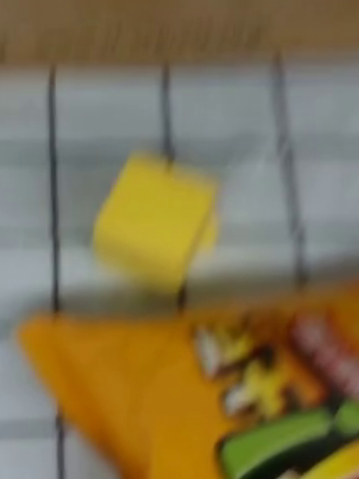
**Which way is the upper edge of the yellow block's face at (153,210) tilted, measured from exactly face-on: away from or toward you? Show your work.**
Normal (right, down, forward): [0.06, -0.47, -0.88]
Result: Away.

